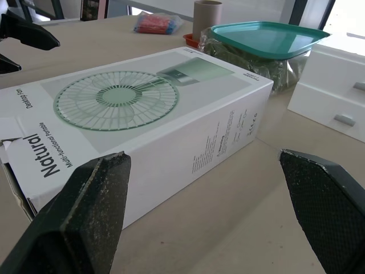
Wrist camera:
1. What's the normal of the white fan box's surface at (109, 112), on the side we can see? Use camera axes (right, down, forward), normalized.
(0.02, -0.78, -0.63)
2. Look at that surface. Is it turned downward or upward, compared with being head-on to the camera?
up
